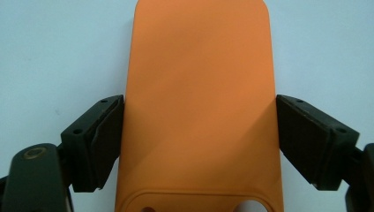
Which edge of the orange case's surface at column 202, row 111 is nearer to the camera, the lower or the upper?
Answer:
the lower edge
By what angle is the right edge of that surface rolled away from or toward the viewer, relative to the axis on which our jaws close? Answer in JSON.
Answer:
{"direction": "away", "degrees": 2}
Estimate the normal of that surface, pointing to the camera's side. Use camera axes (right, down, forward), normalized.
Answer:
x=0.03, y=-0.22, z=-0.97
